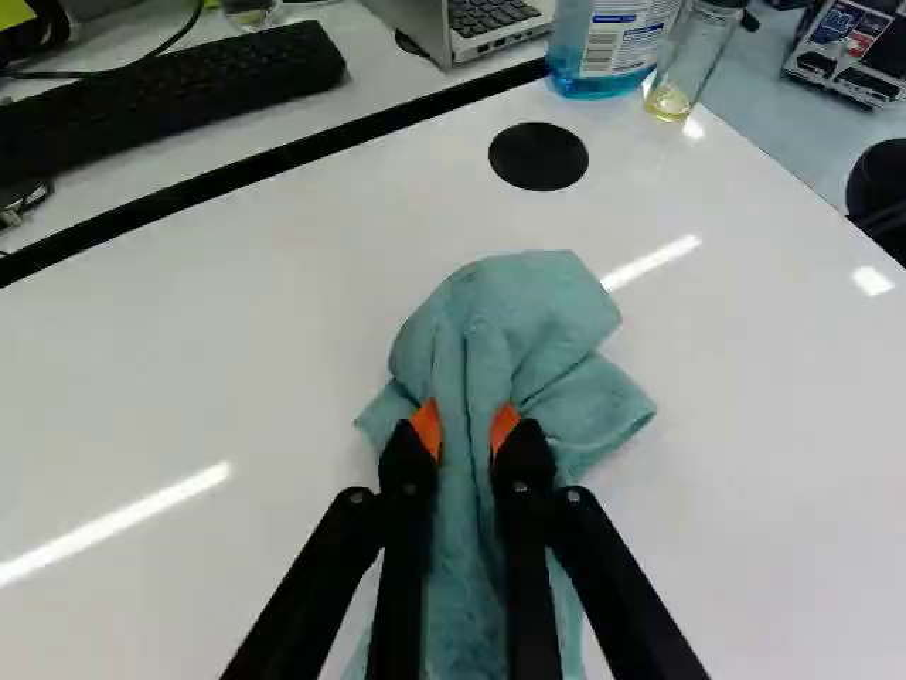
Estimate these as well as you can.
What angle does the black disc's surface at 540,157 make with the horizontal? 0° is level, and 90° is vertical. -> 1°.
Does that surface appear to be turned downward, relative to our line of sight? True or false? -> False.
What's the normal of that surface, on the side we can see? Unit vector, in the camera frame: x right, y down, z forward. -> [-0.04, -0.41, -0.91]
